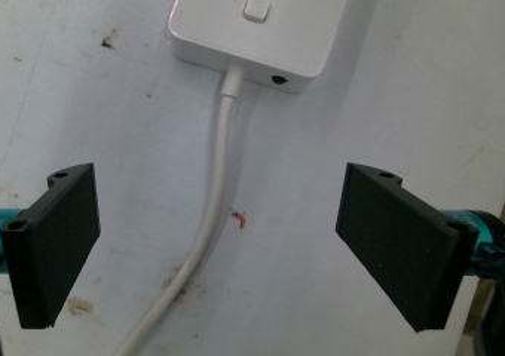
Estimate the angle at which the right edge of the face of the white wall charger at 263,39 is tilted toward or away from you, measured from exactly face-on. 11 degrees away from me
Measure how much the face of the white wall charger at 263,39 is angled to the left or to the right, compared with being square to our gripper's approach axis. 2 degrees to the left
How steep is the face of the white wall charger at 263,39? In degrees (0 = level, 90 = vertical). 1 degree
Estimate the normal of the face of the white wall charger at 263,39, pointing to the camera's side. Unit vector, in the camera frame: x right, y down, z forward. [0.15, -0.01, -0.99]
